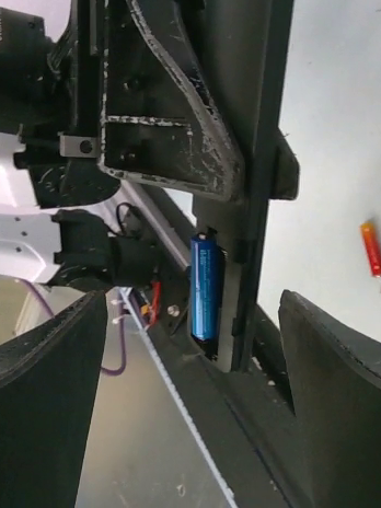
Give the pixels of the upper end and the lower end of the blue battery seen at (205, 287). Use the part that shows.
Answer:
(207, 234) and (204, 341)
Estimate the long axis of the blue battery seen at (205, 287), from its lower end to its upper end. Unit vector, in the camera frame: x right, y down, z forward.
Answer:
x=0.01, y=-0.93, z=-0.37
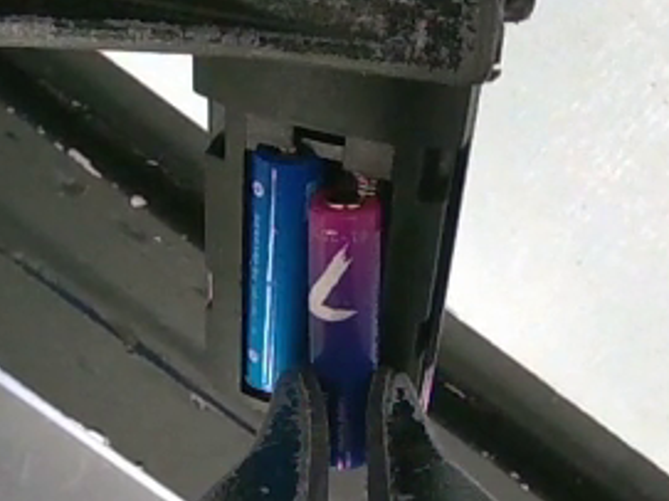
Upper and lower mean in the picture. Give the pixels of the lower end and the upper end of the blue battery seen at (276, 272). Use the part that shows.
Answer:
(273, 394) and (280, 149)
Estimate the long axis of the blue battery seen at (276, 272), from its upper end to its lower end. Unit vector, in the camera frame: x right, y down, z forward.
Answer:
x=-0.05, y=0.89, z=0.45
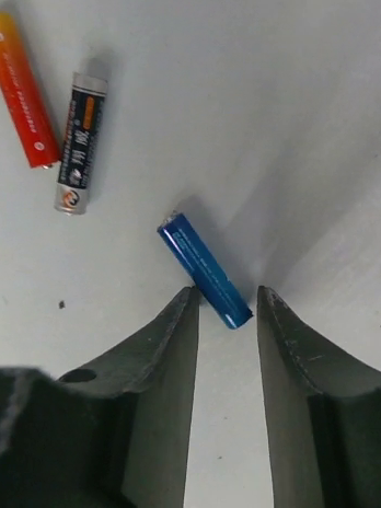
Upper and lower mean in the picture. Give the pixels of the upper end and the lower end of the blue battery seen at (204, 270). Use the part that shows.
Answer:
(167, 217) and (242, 324)
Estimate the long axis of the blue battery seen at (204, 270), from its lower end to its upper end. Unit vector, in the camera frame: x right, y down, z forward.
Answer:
x=-0.56, y=-0.80, z=-0.21
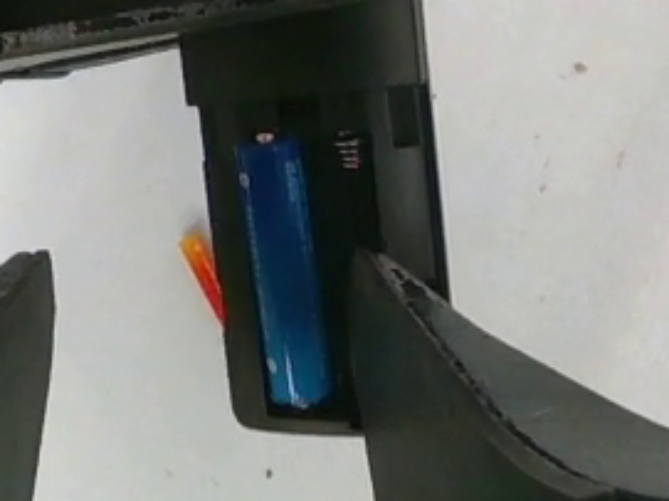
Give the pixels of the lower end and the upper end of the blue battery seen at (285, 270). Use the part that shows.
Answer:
(306, 408) and (264, 136)
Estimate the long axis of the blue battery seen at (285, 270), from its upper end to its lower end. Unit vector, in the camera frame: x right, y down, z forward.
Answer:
x=0.14, y=0.96, z=0.22
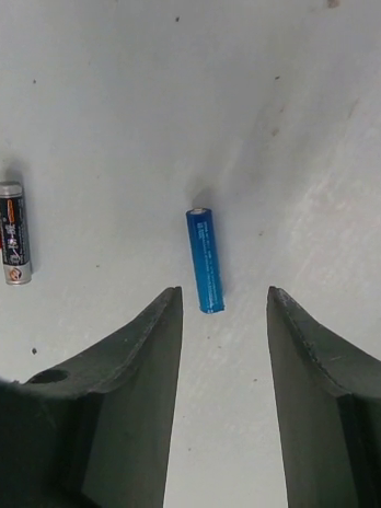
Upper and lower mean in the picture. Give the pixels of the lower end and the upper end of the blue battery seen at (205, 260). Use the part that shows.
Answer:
(213, 313) and (197, 208)
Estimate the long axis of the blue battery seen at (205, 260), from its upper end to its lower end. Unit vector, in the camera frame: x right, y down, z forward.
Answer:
x=0.15, y=0.93, z=0.34
